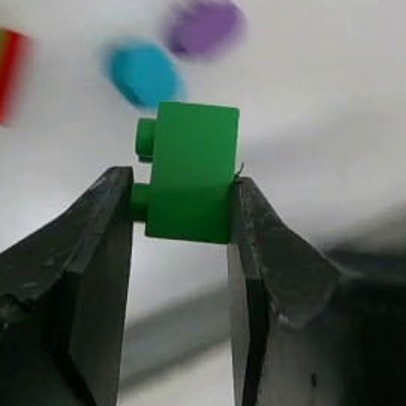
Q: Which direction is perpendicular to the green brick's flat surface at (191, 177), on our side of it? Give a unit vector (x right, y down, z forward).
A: [0.05, -0.01, -1.00]
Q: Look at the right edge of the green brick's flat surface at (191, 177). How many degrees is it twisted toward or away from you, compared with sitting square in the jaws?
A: 3 deg away
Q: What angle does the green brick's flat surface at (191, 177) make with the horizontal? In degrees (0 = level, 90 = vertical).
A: 36 deg
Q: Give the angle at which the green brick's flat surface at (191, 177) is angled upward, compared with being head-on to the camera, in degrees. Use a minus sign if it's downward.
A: 3
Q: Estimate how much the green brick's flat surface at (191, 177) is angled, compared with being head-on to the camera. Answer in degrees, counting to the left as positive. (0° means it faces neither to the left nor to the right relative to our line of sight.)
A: -2
